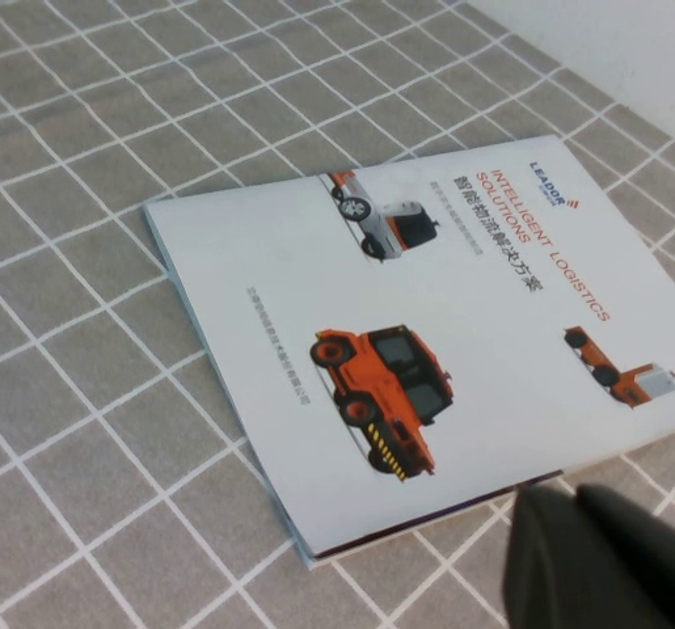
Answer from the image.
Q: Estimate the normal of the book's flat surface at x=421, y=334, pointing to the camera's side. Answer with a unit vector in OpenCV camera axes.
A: [0.28, -0.60, -0.75]
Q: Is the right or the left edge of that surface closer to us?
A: left
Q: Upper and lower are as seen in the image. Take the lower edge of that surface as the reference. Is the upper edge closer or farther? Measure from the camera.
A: farther
